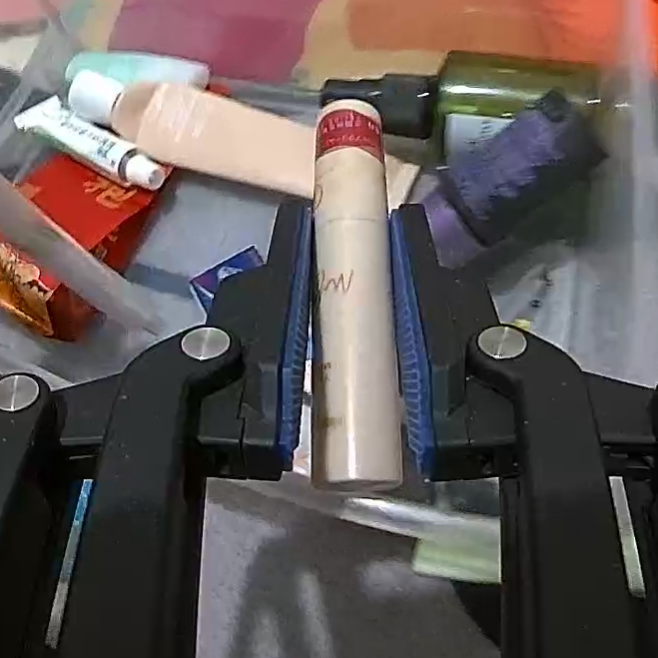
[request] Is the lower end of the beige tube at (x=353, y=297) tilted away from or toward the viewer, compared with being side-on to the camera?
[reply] toward
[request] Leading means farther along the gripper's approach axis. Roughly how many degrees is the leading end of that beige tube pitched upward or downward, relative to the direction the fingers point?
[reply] 33° up
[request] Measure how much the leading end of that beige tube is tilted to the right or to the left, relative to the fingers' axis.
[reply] 0°
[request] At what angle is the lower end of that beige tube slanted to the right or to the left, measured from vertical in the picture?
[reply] 1° right
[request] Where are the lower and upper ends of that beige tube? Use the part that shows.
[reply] (x=356, y=491) and (x=350, y=100)
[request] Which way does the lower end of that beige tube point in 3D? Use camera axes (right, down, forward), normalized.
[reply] x=-0.01, y=0.95, z=-0.32
